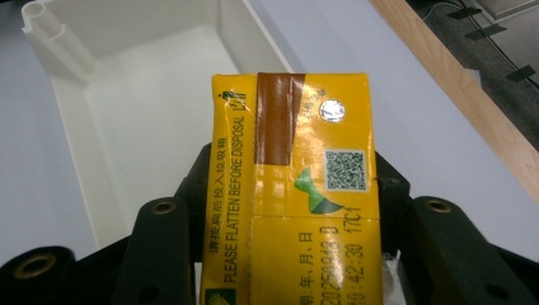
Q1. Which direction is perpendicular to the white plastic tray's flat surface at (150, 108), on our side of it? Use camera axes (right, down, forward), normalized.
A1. (0.06, -0.37, -0.93)

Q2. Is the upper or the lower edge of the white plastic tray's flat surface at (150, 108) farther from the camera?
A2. Upper.

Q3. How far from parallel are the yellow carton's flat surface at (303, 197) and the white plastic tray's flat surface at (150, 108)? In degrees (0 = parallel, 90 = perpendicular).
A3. 9°.

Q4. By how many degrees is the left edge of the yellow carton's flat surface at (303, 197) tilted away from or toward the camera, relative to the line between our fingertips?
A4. 1° away.

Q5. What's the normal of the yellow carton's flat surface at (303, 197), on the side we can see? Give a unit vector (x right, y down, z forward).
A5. (-0.01, -0.24, -0.97)

